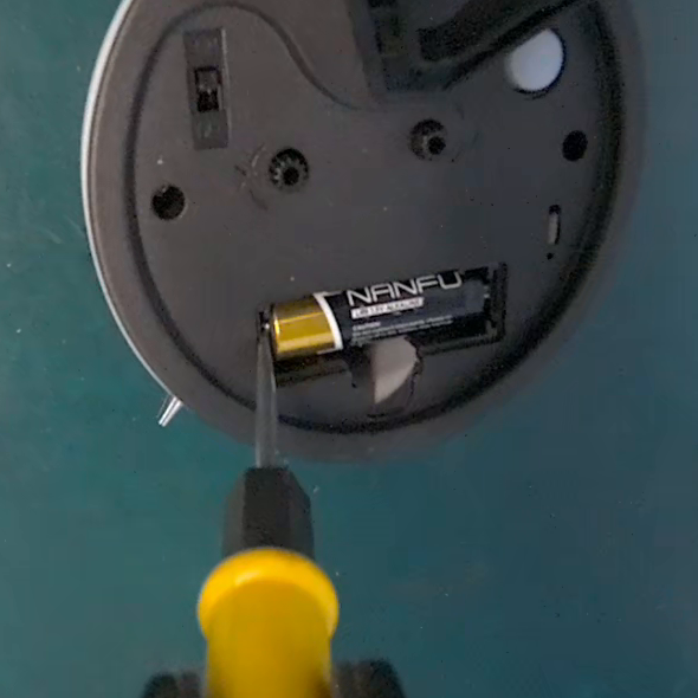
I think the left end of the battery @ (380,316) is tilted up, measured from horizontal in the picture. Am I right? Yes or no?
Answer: No
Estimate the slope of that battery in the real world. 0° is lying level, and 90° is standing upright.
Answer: 1 degree
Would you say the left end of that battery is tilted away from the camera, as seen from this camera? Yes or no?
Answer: No
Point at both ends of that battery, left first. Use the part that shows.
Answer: (264,332) and (502,298)
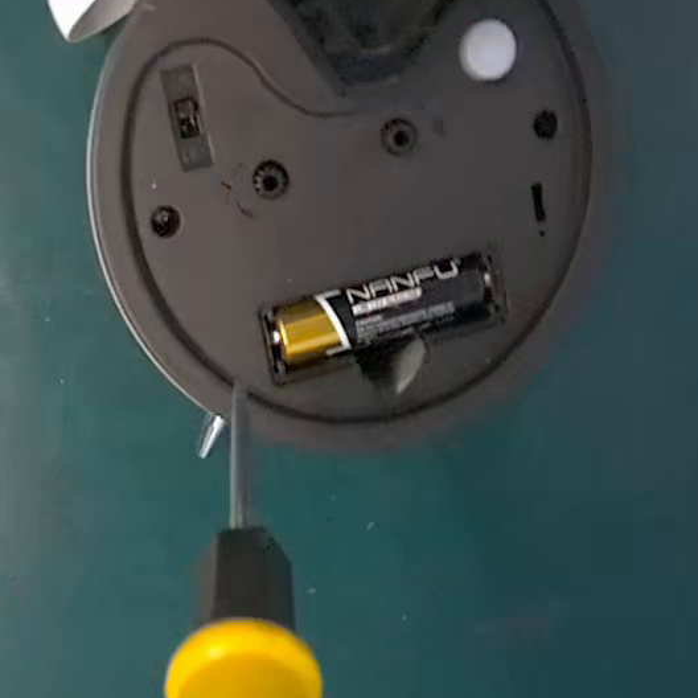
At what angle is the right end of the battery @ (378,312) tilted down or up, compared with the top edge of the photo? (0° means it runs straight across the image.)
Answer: 16 degrees up
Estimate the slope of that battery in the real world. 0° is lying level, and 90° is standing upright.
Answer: 1 degree
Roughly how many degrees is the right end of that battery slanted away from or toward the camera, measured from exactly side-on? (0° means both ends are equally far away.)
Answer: 19 degrees away
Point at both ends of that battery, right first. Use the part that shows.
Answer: (496,279) and (266,344)
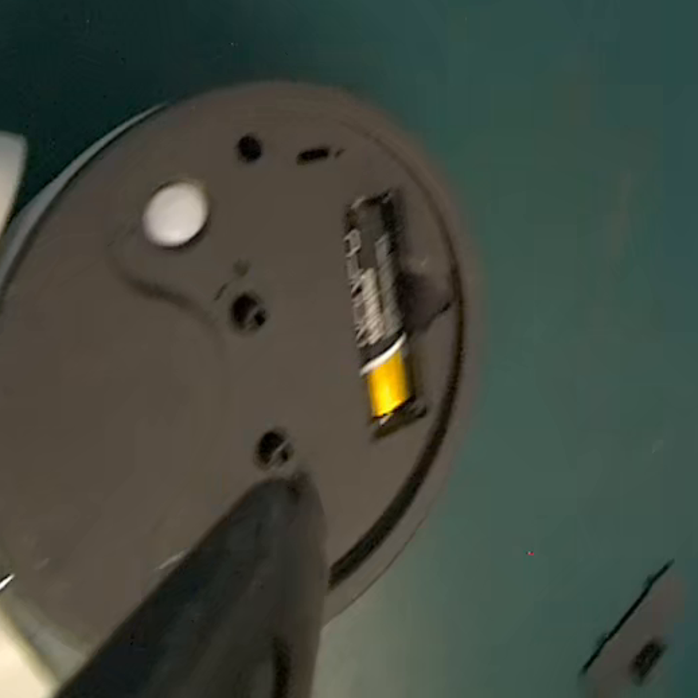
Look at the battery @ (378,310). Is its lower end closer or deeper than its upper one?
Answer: Deeper
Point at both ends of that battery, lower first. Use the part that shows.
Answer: (395,428) and (362,198)
